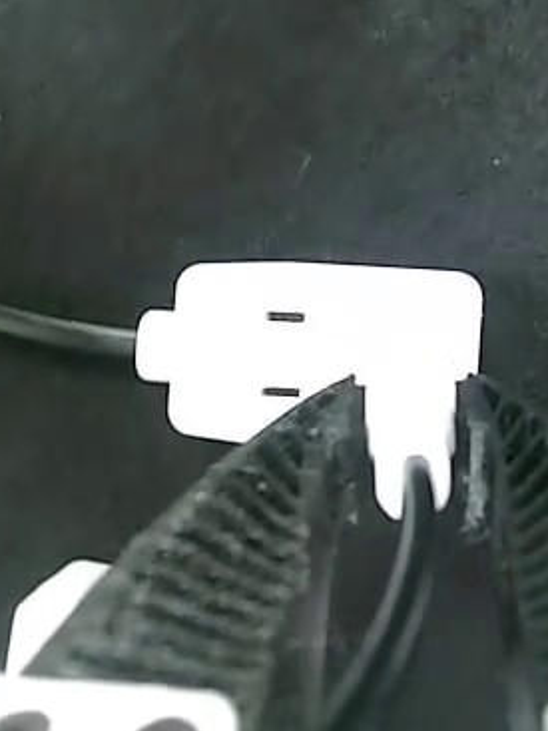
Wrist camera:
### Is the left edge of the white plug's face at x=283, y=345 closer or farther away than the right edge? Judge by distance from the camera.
Farther away

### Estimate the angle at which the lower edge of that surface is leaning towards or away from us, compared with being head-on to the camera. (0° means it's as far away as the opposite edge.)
Away by 1 degree

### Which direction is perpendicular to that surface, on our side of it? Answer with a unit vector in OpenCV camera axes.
[-0.39, 0.04, -0.92]

